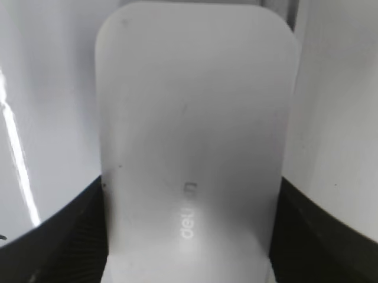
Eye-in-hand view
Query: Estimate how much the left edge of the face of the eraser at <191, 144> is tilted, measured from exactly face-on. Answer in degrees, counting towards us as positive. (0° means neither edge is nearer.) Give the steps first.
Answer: Normal (right, down, forward): x=-0.05, y=0.34, z=-0.94
Result: -2
